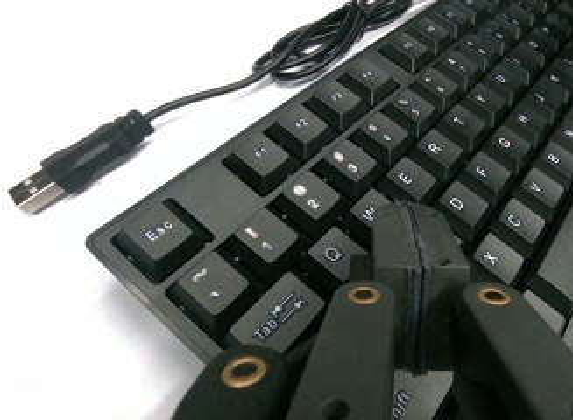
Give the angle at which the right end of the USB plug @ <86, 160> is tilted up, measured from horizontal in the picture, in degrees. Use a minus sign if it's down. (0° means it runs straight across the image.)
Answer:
33
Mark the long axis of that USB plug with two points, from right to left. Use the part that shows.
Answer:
<146, 120> and <16, 205>
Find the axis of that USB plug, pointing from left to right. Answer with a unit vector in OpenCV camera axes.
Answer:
[0.70, -0.67, 0.26]
